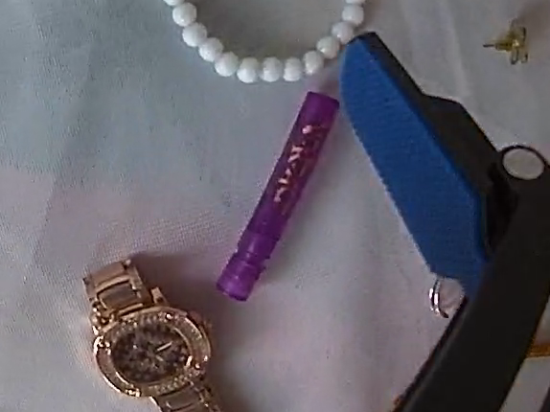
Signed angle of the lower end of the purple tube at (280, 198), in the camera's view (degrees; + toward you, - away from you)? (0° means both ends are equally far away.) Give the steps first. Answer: Ends: lower (229, 297); upper (325, 94)
Axis, upper to lower (right, down, forward): (-0.39, 0.91, 0.12)
Result: -6
